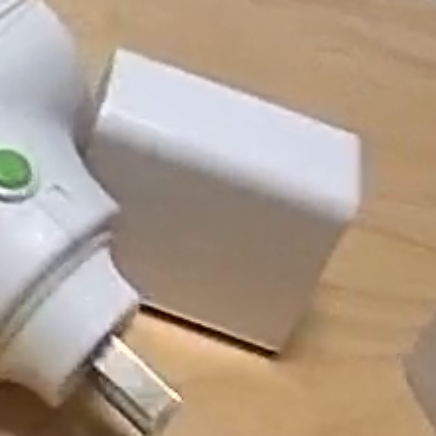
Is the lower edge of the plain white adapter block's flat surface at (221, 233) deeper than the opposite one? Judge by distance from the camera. Yep
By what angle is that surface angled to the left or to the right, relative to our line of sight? To the left by 3 degrees
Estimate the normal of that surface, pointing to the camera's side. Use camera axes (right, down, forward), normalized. x=-0.05, y=0.58, z=-0.81
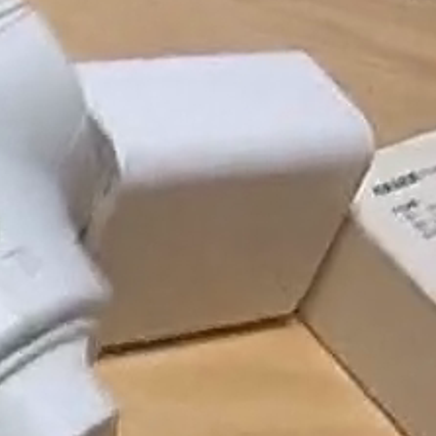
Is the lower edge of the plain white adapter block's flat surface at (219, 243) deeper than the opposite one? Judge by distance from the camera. Yep
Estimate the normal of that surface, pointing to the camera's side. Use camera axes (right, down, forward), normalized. x=0.43, y=0.61, z=-0.67
